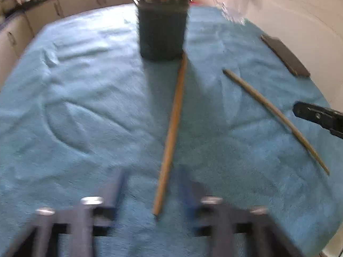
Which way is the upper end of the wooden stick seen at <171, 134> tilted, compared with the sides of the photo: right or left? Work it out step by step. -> Ends: upper <184, 52>; lower <155, 216>
Result: right
